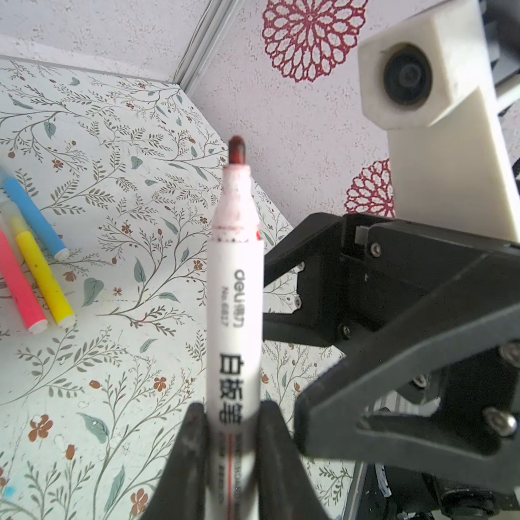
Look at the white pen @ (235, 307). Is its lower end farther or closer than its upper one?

farther

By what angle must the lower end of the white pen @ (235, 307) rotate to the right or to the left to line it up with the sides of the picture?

turn it 1° to the right

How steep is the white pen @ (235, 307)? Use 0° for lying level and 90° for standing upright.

37°

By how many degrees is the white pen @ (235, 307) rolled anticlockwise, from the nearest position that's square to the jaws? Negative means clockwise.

-1

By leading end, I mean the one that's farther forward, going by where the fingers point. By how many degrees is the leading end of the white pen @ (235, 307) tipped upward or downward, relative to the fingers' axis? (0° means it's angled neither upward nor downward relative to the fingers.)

65° upward

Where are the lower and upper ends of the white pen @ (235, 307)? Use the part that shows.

(232, 519) and (236, 136)

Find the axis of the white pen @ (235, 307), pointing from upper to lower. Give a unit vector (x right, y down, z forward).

x=-0.01, y=1.00, z=0.08

